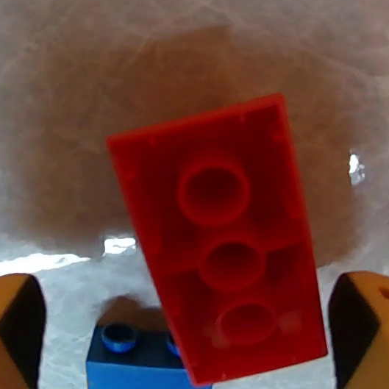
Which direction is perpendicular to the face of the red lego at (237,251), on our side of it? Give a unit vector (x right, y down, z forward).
x=0.00, y=0.38, z=-0.93
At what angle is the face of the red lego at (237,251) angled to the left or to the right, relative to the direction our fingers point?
2 deg to the left.
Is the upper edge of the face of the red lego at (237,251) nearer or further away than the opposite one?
Nearer.
